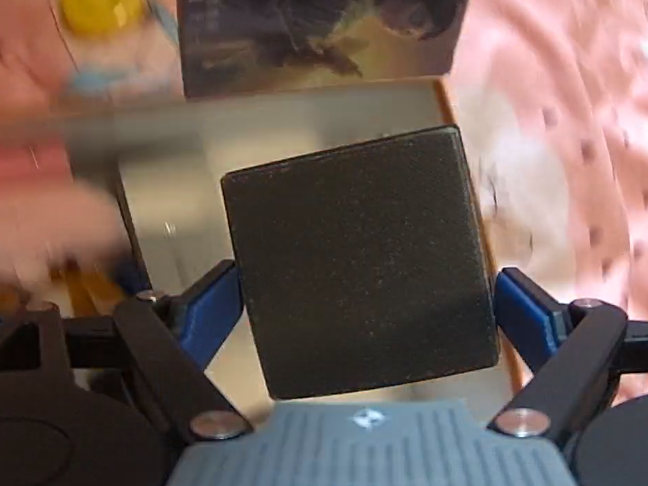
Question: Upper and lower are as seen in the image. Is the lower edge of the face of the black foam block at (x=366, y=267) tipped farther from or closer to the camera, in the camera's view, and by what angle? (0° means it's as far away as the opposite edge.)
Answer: farther by 7 degrees

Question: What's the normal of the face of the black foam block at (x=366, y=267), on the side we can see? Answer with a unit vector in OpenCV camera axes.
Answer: [-0.08, 0.07, -0.99]

